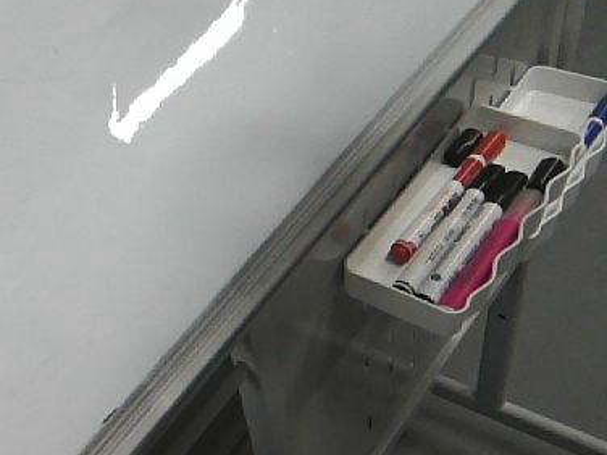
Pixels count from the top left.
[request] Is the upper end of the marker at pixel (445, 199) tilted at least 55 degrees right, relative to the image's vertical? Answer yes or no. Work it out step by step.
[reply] Ends: upper (500, 131); lower (394, 261)
Result: no
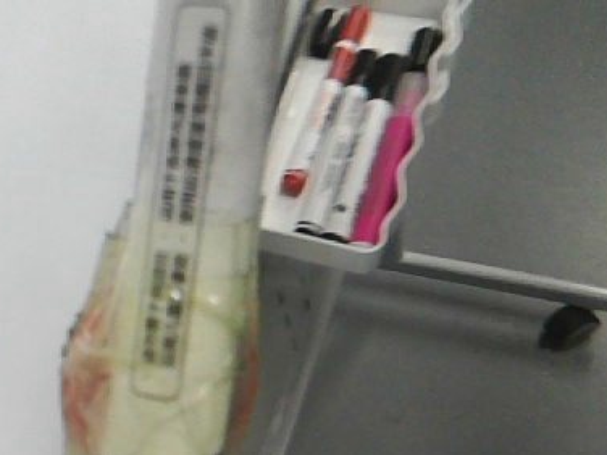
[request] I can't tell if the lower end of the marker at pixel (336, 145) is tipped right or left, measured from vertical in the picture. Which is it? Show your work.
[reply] Ends: lower (305, 233); upper (370, 50)
Result: left
